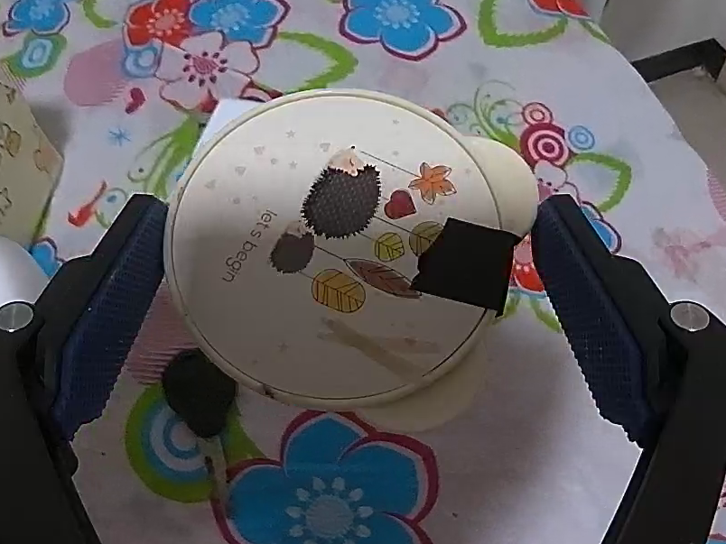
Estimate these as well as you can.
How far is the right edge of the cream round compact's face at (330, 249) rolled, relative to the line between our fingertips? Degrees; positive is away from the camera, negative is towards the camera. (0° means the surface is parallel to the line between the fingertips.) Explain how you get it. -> Normal (right, down, forward): [0.00, -0.27, -0.96]
Line between the fingertips: [1.00, 0.00, 0.02]
Result: -1
